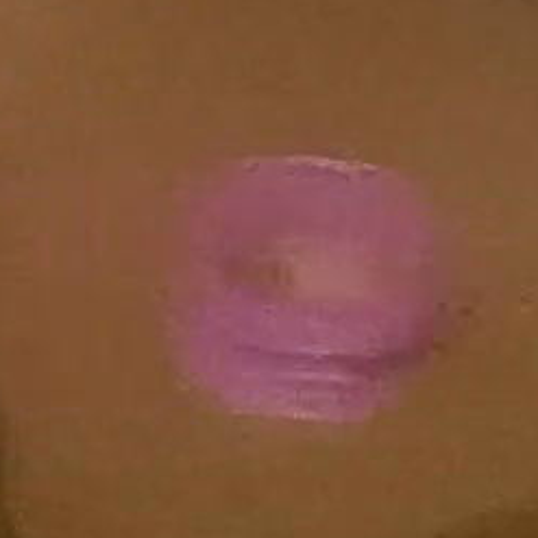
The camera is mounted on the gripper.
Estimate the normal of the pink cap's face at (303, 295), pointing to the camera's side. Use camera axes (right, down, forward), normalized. x=0.18, y=-0.70, z=-0.69
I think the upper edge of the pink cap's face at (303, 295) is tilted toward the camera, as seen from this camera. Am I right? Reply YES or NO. NO
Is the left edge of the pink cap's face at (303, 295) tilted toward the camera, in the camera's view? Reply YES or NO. YES
